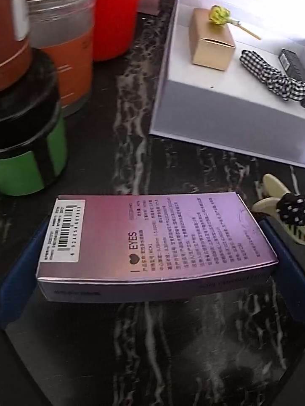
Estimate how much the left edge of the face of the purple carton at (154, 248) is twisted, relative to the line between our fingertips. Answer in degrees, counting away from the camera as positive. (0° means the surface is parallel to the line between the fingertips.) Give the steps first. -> Normal (right, down, forward): (0.05, -0.77, -0.63)
Line between the fingertips: (1.00, 0.00, 0.01)
Result: -3
